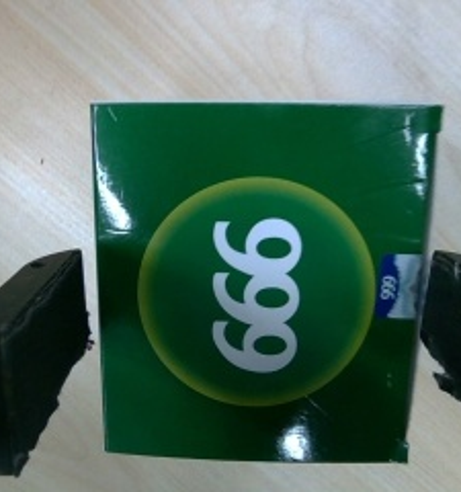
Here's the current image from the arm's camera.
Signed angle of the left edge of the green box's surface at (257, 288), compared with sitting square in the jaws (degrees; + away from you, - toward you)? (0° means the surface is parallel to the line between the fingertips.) 2
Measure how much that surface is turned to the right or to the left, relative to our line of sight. 4 degrees right
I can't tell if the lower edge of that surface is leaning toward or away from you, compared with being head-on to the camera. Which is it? away
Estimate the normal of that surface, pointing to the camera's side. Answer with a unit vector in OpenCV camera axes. [0.00, 0.18, -0.98]
